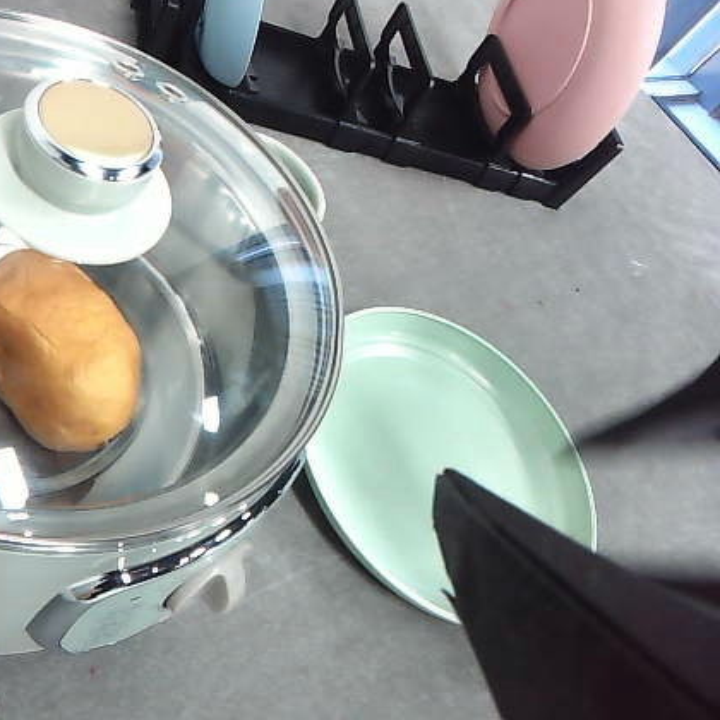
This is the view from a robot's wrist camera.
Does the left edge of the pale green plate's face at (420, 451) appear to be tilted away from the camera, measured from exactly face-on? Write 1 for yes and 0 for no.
0
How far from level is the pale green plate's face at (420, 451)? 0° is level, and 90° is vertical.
1 degree
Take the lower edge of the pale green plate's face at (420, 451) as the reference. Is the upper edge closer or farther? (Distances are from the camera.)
Farther
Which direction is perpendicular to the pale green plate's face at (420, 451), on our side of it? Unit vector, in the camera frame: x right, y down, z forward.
[0.52, -0.52, -0.67]
